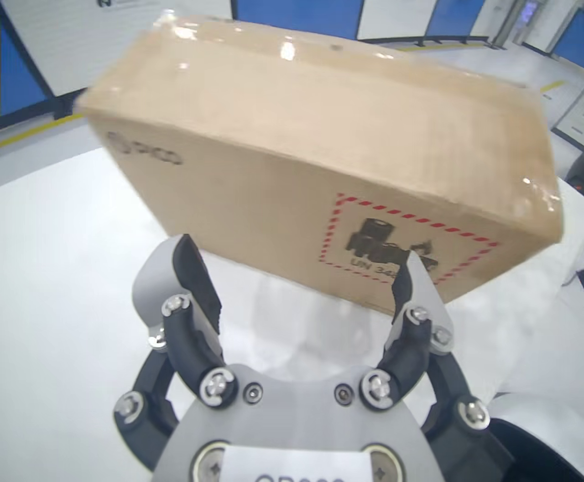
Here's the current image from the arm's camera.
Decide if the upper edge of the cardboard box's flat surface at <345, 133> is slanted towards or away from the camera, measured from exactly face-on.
away from the camera
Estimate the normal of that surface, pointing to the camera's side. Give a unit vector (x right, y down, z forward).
x=-0.01, y=-0.36, z=-0.93
